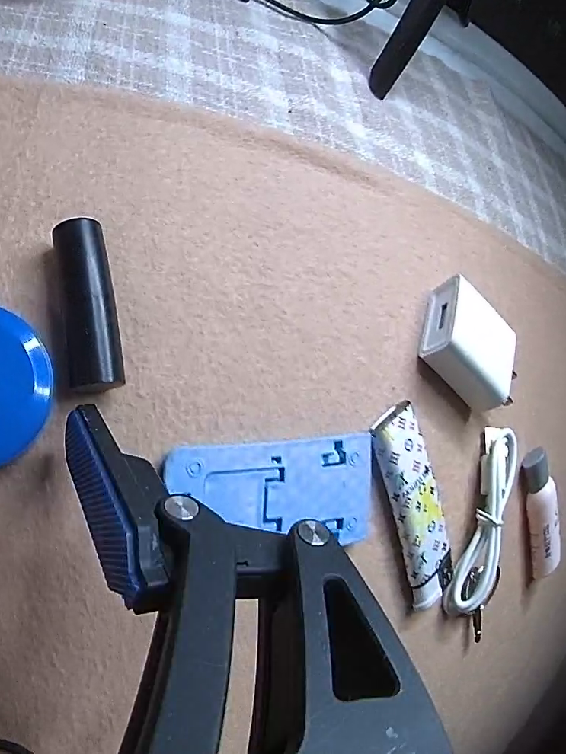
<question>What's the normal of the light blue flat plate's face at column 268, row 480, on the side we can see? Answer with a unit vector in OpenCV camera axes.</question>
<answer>x=0.43, y=-0.18, z=-0.88</answer>
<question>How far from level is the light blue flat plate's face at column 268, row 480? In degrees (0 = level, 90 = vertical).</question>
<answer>3°</answer>
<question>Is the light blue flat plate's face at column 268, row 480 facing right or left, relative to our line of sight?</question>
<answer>right</answer>
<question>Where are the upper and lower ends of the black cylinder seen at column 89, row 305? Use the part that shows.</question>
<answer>column 76, row 217 and column 99, row 392</answer>
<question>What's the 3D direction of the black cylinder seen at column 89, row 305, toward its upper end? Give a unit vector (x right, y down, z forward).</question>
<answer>x=-0.19, y=-0.98, z=0.08</answer>
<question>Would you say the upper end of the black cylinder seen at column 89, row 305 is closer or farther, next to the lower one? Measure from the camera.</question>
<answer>farther</answer>
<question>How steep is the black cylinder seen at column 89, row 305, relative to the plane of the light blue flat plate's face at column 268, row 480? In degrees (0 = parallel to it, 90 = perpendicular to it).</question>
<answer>1°</answer>
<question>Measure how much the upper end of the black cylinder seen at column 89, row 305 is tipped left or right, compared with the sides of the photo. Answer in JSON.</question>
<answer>{"direction": "left", "degrees": 8}</answer>
